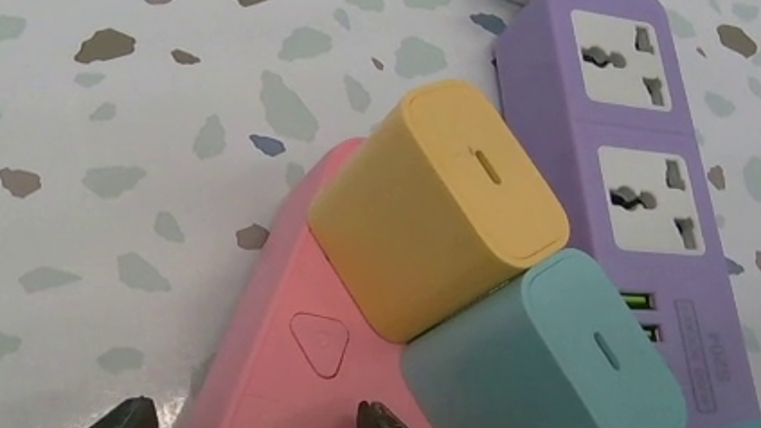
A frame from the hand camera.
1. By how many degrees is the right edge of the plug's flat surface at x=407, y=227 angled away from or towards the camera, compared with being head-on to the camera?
37° towards
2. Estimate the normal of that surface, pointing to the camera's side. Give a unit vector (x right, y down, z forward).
x=-0.62, y=0.23, z=-0.75
